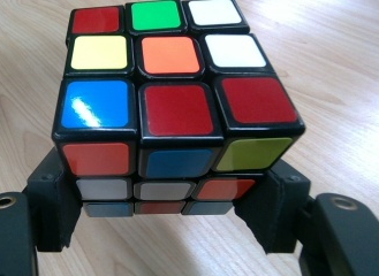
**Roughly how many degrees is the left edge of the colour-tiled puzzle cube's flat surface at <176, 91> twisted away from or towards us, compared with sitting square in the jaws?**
0°.

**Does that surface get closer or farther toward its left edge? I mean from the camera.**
Closer.

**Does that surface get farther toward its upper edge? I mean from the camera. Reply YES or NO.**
YES

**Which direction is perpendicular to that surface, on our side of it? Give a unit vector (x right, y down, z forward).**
(0.19, -0.50, -0.85)

